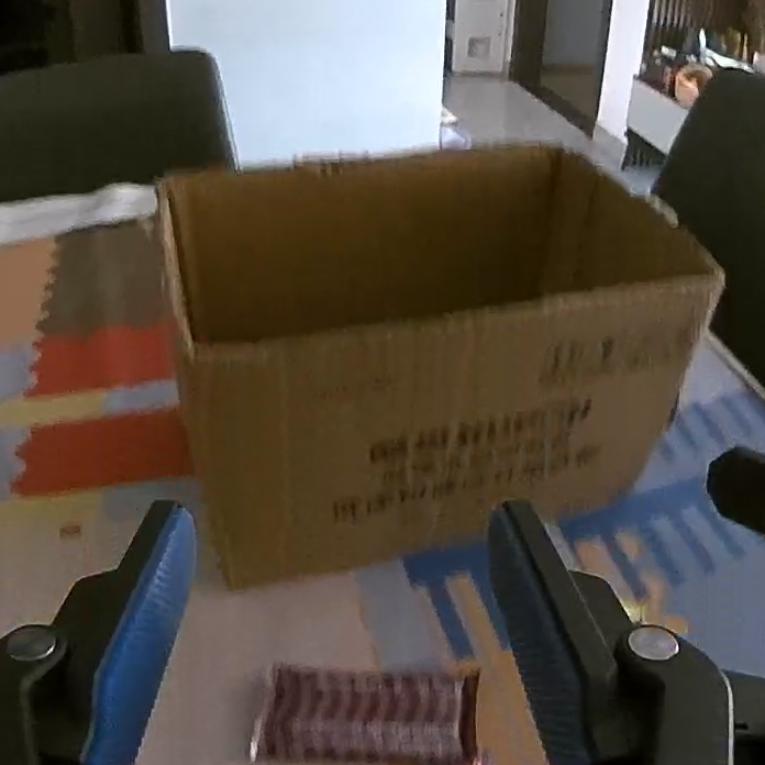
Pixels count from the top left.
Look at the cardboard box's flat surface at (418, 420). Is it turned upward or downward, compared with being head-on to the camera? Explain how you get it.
Normal (right, down, forward): [0.28, 0.66, -0.69]
Result: downward
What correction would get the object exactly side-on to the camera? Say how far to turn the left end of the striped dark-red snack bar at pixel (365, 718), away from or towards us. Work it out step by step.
Ends: left (252, 710); right (479, 719)
Axis, right to left (right, down, forward): [-1.00, -0.04, -0.02]
Result: turn it 1° away from us
